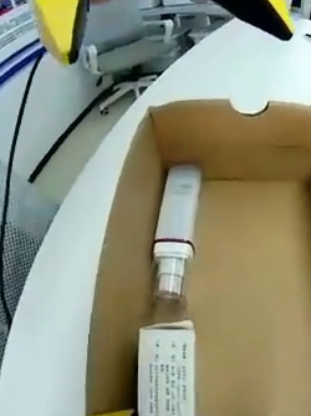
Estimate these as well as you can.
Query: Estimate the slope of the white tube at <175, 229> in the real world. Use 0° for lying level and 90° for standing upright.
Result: 5°
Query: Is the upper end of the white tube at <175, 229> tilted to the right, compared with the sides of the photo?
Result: yes
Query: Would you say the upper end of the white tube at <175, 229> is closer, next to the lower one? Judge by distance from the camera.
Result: no
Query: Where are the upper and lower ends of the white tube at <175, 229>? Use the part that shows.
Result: <186, 165> and <167, 295>
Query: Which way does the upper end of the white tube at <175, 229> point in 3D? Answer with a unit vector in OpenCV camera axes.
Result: x=0.16, y=-0.83, z=0.53
